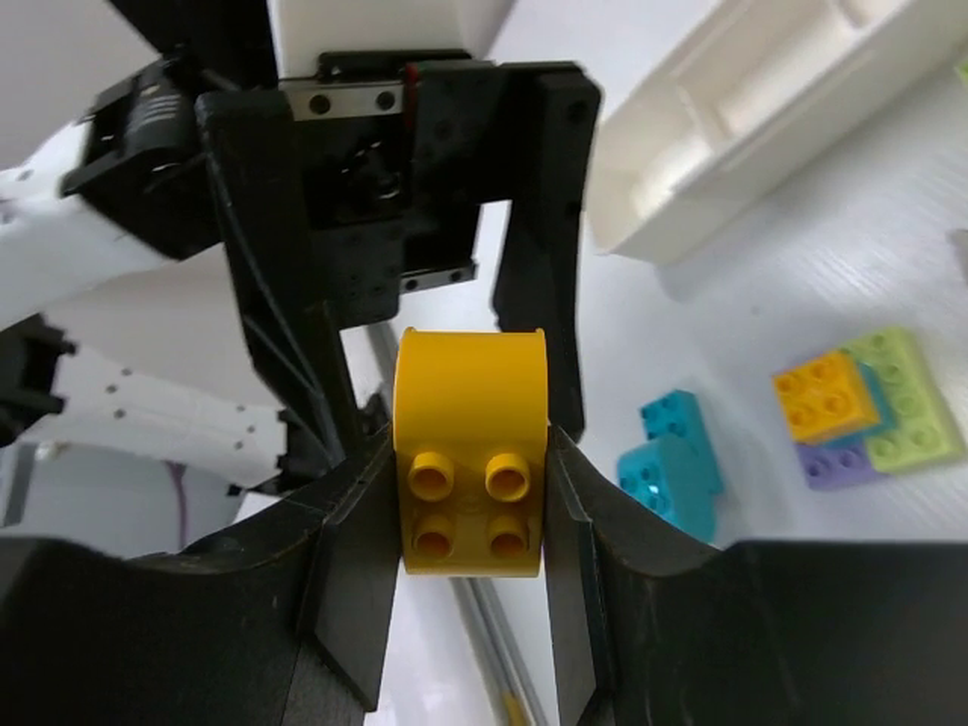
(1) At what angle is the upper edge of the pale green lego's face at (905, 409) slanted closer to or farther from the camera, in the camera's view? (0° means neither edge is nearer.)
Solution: 6° farther.
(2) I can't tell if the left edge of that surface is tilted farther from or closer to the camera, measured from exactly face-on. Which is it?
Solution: Farther.
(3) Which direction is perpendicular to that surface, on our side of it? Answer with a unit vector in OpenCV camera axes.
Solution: x=-0.77, y=-0.15, z=-0.62
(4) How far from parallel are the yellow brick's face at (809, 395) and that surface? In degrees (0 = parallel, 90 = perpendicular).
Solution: 4°.
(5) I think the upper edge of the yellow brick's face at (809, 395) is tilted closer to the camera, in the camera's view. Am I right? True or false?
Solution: False.
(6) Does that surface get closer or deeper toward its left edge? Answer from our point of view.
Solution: Deeper.
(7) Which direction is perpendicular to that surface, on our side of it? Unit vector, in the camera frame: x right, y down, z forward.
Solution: x=-0.76, y=-0.23, z=-0.60
